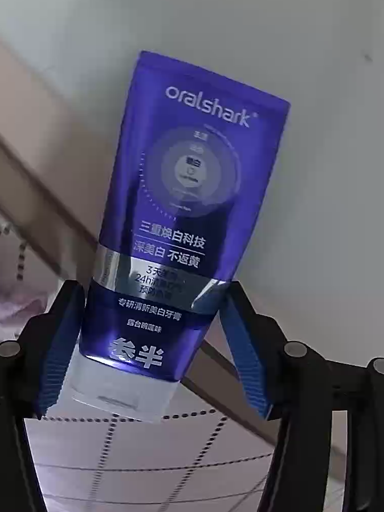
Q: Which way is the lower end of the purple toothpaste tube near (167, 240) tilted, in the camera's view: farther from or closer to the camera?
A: Farther from the camera
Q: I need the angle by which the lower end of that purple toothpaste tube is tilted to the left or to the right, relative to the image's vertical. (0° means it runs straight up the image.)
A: To the left by 14 degrees
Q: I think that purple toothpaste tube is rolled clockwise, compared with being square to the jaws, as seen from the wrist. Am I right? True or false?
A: True
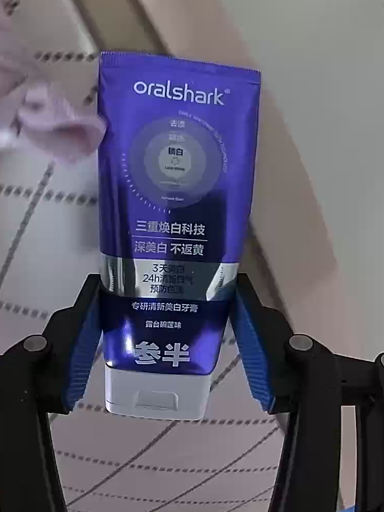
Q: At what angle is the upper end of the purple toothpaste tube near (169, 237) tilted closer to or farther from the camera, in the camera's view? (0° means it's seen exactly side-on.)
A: Closer to the camera by 20 degrees
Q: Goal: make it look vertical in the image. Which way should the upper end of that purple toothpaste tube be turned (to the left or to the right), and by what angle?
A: Turn it to the left by 4 degrees
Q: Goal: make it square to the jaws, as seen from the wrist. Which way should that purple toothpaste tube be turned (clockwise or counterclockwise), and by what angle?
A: Turn it counterclockwise by 4 degrees
